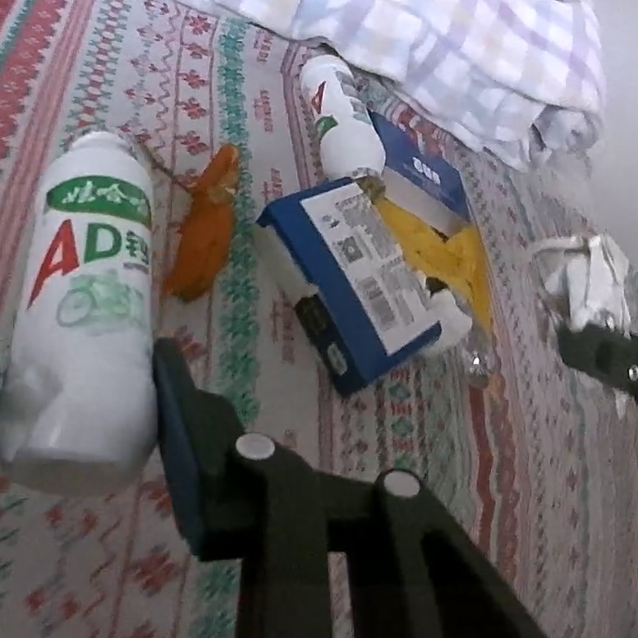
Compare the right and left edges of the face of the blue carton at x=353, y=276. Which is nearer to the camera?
The left edge
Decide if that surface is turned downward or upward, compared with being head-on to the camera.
Upward
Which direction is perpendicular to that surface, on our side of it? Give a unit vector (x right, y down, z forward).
(0.48, -0.35, -0.81)
